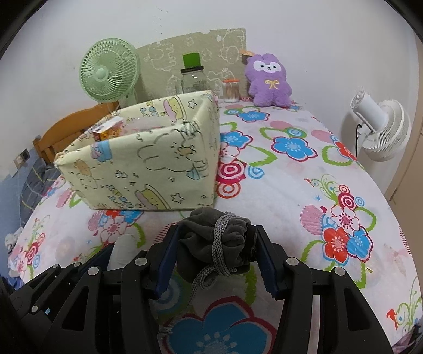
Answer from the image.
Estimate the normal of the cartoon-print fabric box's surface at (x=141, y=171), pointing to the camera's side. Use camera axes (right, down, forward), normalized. (-0.05, 0.65, -0.76)
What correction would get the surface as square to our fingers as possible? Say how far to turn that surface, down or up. turn it 29° up
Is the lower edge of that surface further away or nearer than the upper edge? further away
